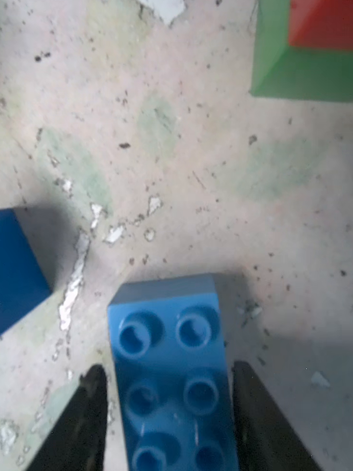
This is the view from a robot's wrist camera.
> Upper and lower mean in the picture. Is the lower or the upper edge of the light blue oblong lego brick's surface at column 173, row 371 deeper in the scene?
the lower edge
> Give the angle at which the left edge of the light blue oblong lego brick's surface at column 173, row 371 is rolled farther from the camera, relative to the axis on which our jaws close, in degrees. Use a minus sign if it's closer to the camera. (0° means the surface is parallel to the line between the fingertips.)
5
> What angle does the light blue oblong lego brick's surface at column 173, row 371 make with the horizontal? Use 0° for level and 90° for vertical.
3 degrees
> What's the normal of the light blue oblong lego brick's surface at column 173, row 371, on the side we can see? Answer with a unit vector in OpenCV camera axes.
(-0.05, 0.11, -0.99)
